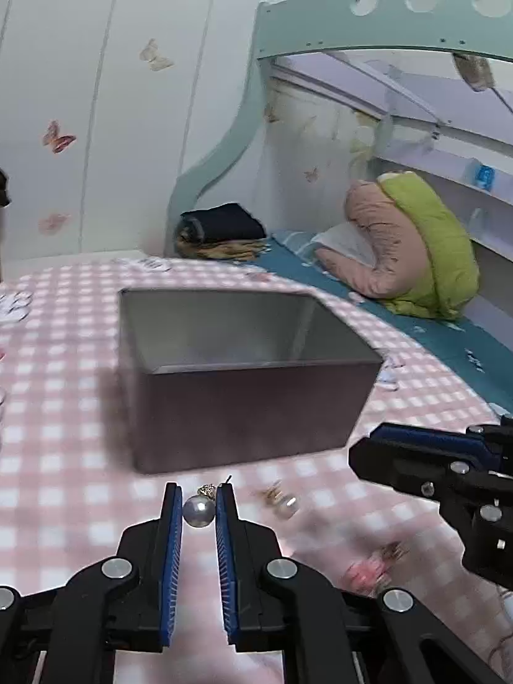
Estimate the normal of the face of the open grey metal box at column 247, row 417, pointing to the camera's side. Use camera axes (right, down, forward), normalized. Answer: x=0.39, y=0.50, z=-0.77
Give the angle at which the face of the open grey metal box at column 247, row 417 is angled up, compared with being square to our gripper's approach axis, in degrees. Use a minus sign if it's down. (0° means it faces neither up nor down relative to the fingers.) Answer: -24
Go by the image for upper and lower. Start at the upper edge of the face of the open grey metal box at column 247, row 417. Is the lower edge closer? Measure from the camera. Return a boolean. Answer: False
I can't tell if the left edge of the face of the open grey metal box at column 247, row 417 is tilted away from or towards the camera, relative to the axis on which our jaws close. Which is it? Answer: Towards.
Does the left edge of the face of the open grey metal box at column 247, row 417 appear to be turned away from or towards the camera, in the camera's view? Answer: Towards.
